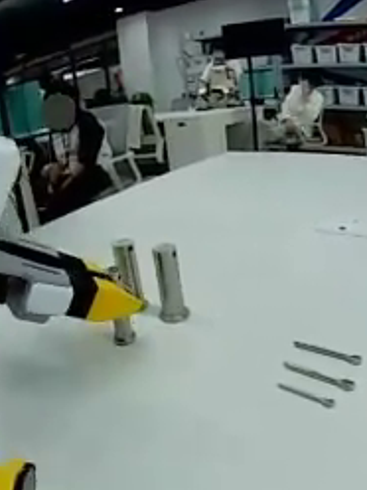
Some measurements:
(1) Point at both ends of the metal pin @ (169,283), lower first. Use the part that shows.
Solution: (175,322) and (163,243)
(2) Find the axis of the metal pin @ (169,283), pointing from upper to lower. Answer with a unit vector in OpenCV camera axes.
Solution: [0.12, 0.94, 0.32]
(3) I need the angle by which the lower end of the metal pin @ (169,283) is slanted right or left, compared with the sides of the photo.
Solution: right by 8 degrees
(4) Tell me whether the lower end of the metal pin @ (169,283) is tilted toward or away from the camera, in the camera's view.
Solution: away from the camera
